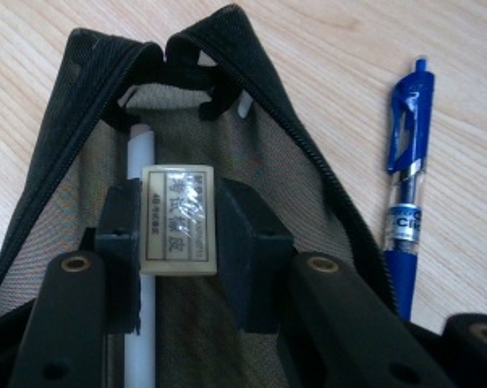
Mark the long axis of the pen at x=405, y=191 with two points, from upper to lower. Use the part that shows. x=412, y=60 and x=398, y=318
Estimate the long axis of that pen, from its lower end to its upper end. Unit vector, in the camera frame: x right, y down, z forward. x=0.16, y=-0.93, z=0.32
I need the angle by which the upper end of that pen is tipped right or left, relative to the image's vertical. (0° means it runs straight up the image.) right by 3°
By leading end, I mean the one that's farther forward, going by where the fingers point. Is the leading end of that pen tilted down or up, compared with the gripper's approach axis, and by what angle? up by 57°
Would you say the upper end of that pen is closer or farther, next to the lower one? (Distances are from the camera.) farther
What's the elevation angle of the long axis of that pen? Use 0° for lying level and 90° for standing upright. 1°
